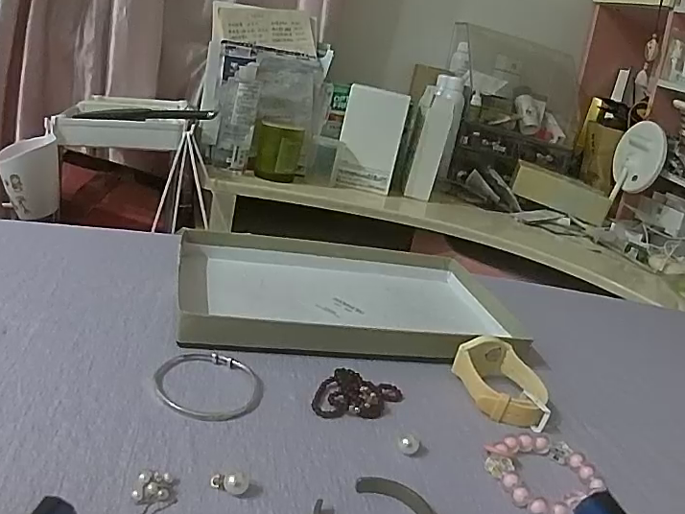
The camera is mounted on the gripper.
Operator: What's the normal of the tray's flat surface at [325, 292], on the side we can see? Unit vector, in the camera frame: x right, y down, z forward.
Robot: x=0.20, y=-0.92, z=-0.34
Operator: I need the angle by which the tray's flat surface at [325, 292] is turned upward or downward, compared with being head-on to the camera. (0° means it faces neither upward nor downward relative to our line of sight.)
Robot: 66° upward
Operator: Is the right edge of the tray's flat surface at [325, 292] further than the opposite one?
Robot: Yes
